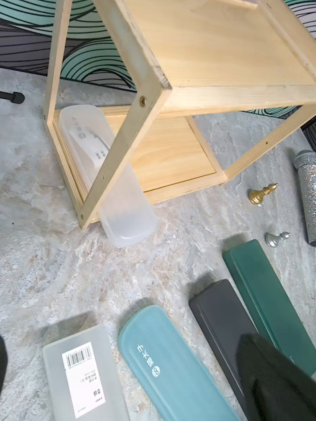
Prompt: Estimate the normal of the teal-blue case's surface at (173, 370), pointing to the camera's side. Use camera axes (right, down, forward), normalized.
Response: x=0.47, y=-0.44, z=-0.76

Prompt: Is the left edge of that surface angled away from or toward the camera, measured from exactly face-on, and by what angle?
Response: toward the camera by 31°

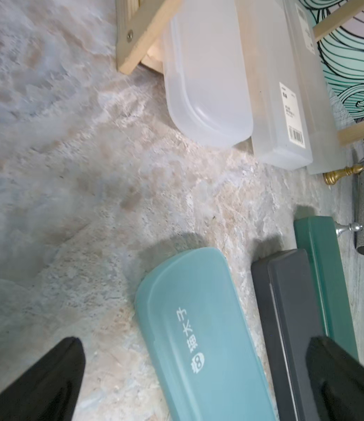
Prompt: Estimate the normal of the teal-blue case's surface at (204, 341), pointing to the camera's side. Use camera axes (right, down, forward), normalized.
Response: x=0.62, y=-0.23, z=-0.75

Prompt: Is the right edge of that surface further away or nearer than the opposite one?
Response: further away

